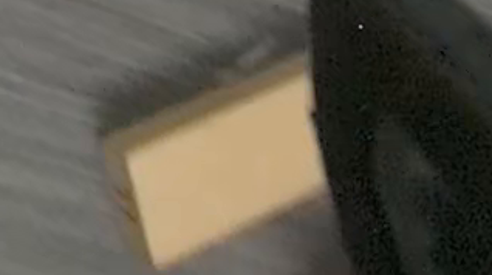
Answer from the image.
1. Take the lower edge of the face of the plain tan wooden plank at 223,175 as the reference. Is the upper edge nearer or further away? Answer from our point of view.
nearer
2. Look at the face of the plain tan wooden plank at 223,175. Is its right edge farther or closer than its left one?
farther
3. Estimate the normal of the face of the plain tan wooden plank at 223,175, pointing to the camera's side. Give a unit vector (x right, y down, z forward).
[0.59, 0.16, -0.79]
